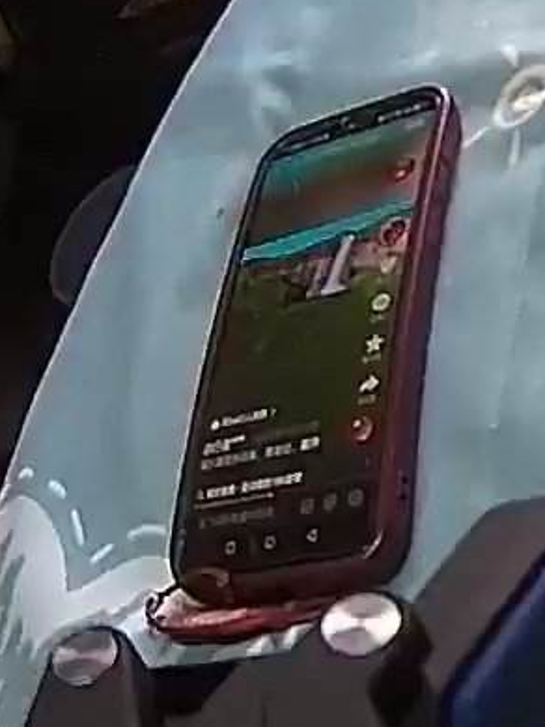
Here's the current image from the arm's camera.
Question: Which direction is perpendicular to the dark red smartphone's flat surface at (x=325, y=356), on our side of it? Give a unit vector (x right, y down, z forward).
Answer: (-0.60, -0.55, -0.58)

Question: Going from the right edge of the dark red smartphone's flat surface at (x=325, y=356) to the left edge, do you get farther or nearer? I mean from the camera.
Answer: farther

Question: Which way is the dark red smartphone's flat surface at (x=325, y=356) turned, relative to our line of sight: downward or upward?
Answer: up

